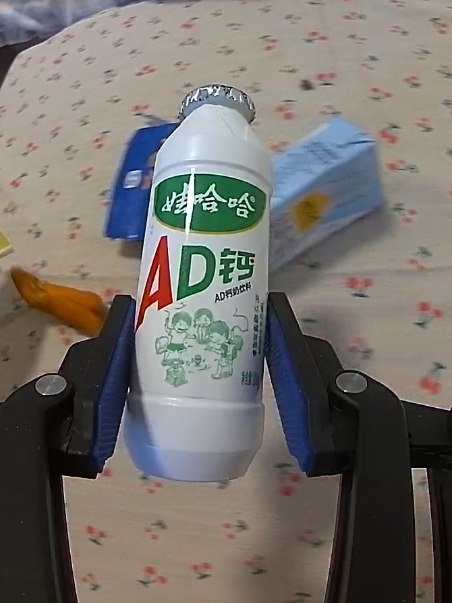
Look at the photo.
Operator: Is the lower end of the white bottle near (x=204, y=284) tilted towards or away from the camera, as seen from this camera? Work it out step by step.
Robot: Ends: lower (x=181, y=480); upper (x=225, y=85)
Axis, upper to lower (right, down, forward): x=-0.10, y=0.99, z=-0.13
Result: towards the camera
